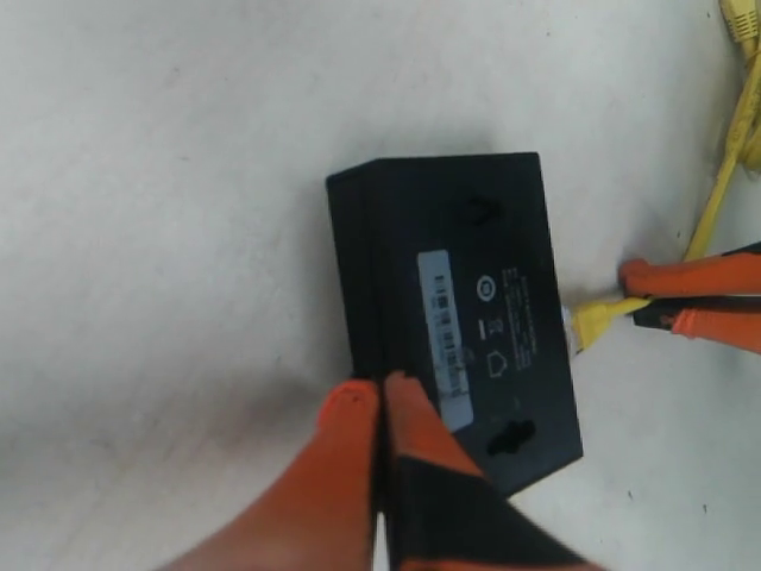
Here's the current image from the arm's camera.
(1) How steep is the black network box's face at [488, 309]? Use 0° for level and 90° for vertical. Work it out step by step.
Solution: Normal (right, down, forward): (0.59, -0.06, -0.81)
Up: (0.57, -0.03, -0.82)
Result: 2 deg
